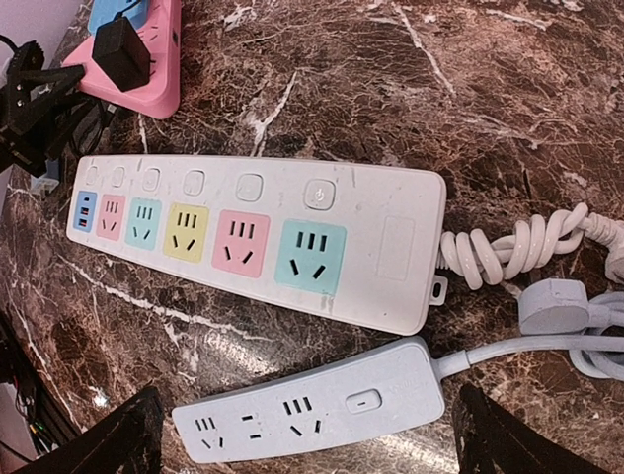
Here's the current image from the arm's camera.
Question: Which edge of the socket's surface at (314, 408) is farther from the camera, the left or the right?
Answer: Left.

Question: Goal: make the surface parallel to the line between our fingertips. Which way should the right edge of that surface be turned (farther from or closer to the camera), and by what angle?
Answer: Turn it farther from the camera by 21 deg.

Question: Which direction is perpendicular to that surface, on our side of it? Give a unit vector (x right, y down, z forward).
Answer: (-0.35, -0.08, -0.93)

